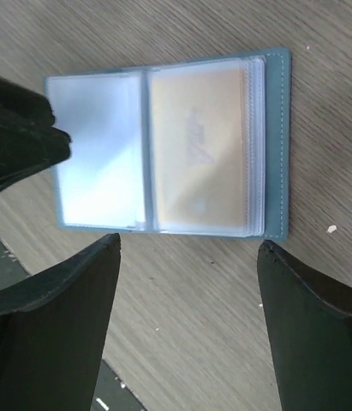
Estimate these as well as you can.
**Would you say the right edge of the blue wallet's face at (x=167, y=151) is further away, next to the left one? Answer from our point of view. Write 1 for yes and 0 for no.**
0

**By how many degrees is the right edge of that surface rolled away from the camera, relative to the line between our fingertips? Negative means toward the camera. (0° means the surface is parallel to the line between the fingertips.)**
-21

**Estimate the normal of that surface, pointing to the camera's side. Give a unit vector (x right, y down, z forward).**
x=-0.40, y=0.14, z=-0.90

